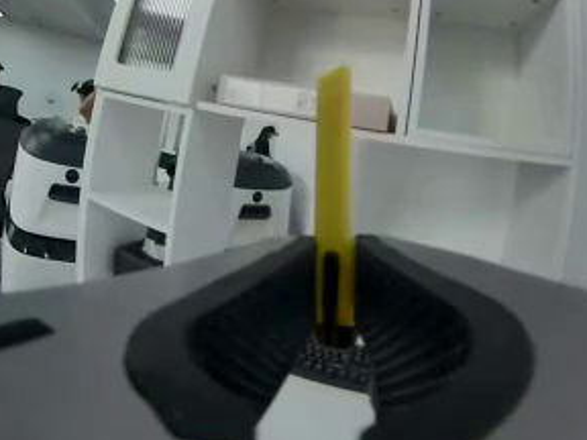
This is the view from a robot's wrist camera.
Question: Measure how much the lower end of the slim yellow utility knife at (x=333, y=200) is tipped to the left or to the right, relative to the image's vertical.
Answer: Right by 1°.

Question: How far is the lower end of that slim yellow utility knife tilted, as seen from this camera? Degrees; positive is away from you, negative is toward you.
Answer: 7

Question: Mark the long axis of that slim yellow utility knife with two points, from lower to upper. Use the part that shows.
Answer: (x=336, y=347) and (x=332, y=66)

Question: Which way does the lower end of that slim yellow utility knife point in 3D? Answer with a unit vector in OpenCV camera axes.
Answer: x=0.01, y=0.99, z=0.15

